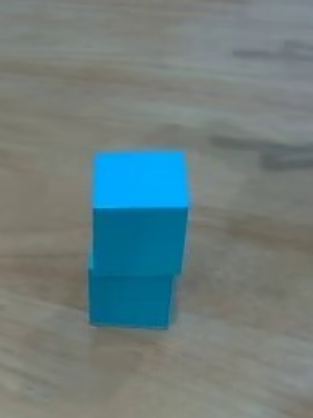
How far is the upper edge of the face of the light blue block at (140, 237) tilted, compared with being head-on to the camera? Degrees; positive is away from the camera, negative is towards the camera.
-44
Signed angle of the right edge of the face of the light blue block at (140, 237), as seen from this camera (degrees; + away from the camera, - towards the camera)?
0
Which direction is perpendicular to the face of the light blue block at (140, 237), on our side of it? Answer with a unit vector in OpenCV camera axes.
x=0.02, y=0.66, z=-0.75
